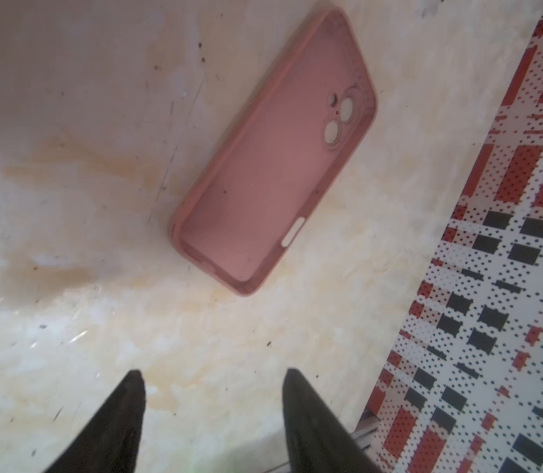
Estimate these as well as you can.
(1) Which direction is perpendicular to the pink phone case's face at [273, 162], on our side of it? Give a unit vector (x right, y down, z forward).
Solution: (0.67, 0.32, -0.68)
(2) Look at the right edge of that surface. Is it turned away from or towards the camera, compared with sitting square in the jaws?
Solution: Away.
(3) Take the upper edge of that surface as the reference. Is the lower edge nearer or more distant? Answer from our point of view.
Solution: More distant.
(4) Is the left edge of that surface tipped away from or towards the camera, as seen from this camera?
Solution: Towards.
